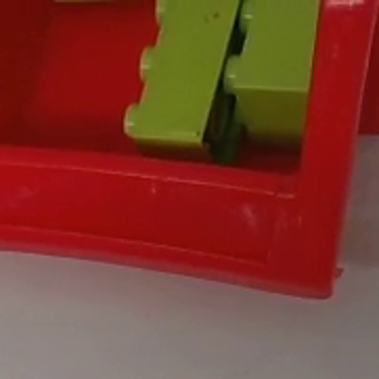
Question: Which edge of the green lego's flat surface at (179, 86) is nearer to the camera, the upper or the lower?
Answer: Lower.

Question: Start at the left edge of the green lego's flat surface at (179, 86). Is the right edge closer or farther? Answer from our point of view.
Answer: Closer.

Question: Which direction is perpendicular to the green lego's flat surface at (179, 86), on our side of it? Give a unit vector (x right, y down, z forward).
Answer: (-0.28, -0.44, -0.85)

